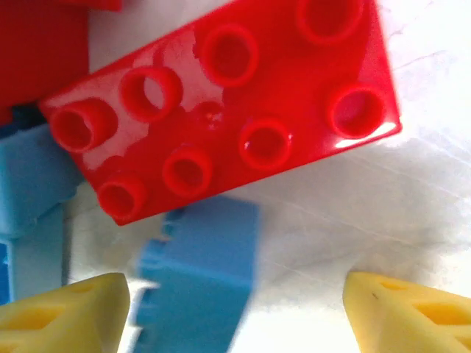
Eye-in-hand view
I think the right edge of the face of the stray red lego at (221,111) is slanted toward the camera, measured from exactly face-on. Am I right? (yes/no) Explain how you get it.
Normal (right, down, forward): x=-0.11, y=0.41, z=-0.90
Result: yes
